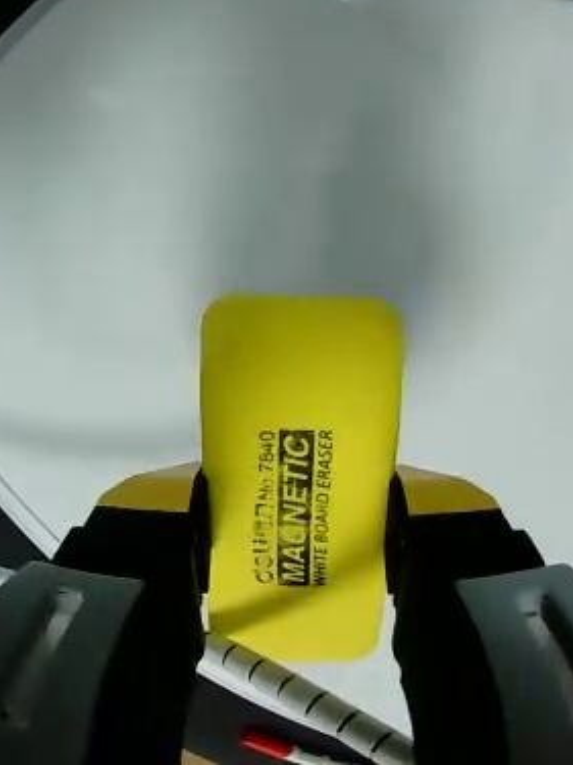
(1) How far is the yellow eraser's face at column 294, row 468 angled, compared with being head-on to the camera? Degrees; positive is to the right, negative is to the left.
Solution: 1
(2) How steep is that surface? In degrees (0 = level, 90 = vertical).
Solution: 9°
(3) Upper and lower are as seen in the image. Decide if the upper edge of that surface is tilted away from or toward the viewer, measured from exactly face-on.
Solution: toward the viewer
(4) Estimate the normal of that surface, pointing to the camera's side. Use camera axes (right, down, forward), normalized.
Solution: x=-0.01, y=0.08, z=-1.00
